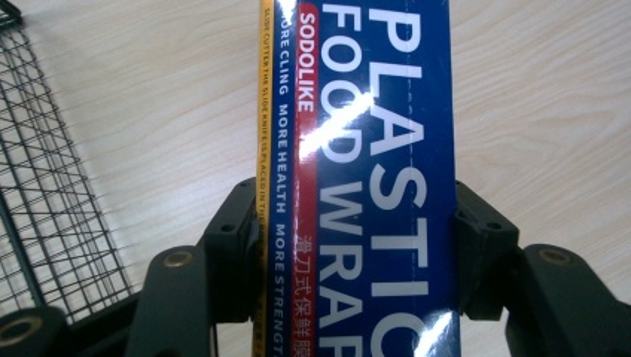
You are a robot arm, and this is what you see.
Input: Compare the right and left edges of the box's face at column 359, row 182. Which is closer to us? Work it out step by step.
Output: Normal (right, down, forward): (0.10, -0.15, -0.98)
Result: left
